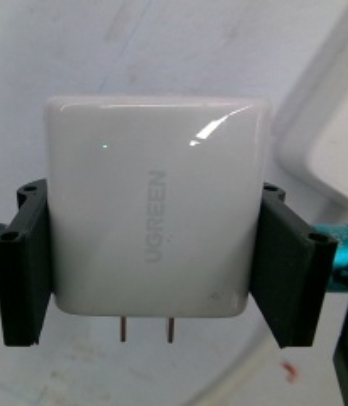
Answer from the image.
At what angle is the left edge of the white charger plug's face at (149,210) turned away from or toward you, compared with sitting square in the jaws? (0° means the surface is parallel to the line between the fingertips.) away from me by 3 degrees
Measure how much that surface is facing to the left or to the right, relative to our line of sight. to the right by 3 degrees
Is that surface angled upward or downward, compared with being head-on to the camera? downward
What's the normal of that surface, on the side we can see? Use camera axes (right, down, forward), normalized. [0.11, 0.27, -0.96]
